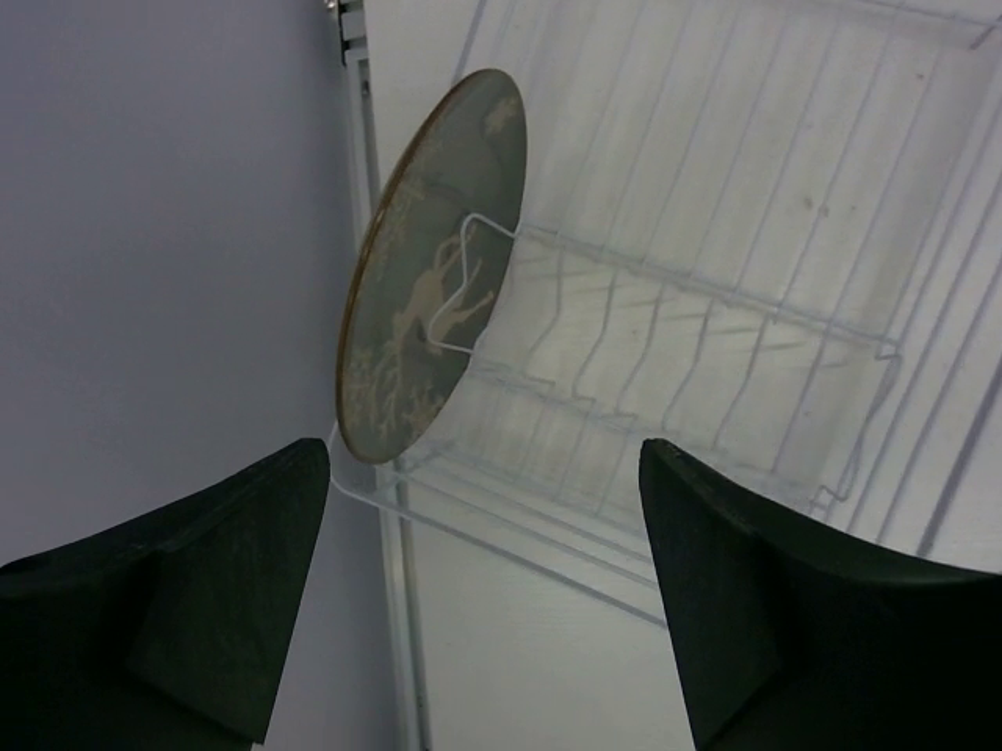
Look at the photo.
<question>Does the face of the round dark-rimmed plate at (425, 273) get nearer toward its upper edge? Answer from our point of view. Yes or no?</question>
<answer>Yes</answer>
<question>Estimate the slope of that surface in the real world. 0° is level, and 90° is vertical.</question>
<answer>89 deg</answer>
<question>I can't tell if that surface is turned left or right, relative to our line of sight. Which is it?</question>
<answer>Right</answer>
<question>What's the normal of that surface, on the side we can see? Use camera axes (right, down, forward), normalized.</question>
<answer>x=0.91, y=0.37, z=-0.20</answer>
